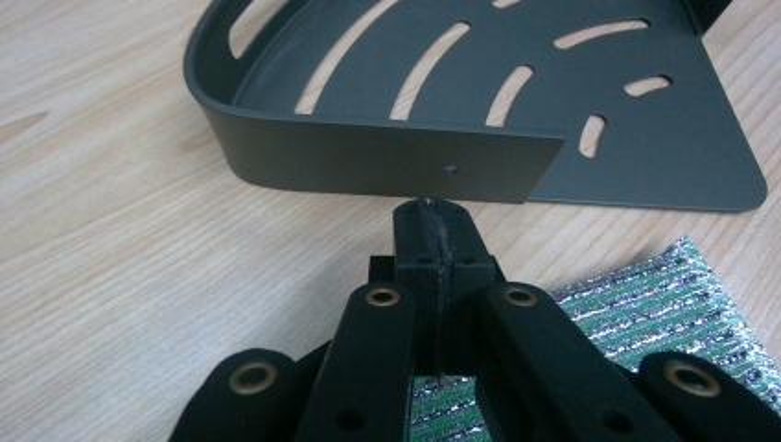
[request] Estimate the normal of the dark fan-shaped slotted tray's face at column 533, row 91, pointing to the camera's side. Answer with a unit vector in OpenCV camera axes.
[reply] x=0.04, y=-0.46, z=-0.89
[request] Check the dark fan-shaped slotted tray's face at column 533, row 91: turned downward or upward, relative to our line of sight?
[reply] Upward
